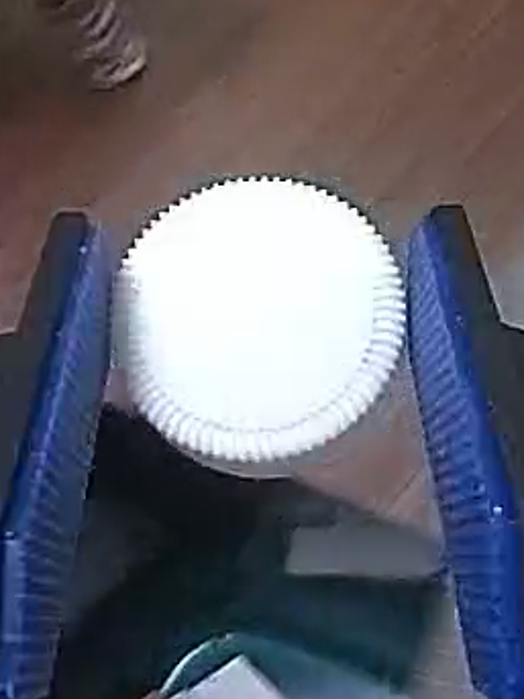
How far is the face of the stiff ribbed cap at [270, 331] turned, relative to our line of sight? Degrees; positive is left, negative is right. 3
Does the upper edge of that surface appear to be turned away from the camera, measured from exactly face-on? Yes.
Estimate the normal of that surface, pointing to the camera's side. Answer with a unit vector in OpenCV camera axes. [-0.06, -0.24, -0.97]
